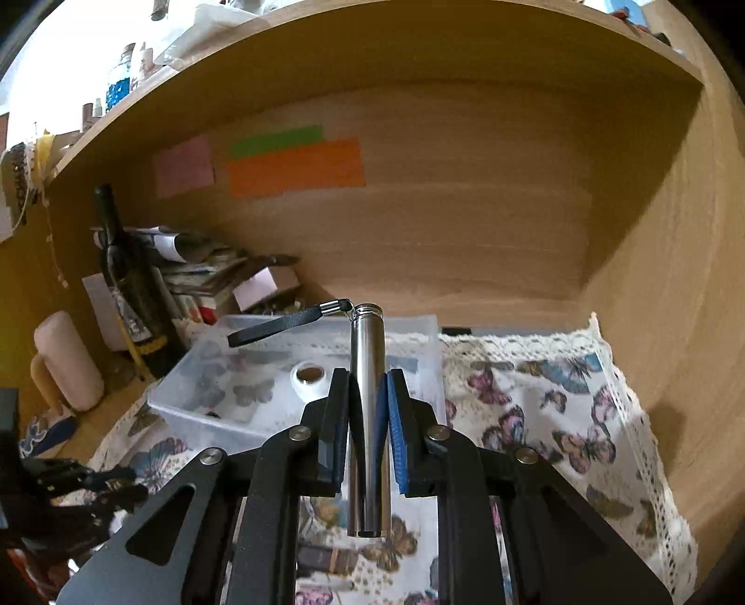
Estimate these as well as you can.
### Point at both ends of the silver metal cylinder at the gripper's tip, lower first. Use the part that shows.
x=367, y=537 and x=369, y=303

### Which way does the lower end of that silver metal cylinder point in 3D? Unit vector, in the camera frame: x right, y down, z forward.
(0.01, 0.81, -0.58)

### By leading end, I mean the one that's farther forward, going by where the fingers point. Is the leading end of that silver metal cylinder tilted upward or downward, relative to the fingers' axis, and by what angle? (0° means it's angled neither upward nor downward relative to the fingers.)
41° up.

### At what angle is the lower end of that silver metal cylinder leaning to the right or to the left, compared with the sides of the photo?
0°.

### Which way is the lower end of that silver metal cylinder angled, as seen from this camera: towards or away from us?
Towards.

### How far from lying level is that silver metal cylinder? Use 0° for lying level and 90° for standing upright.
25°.

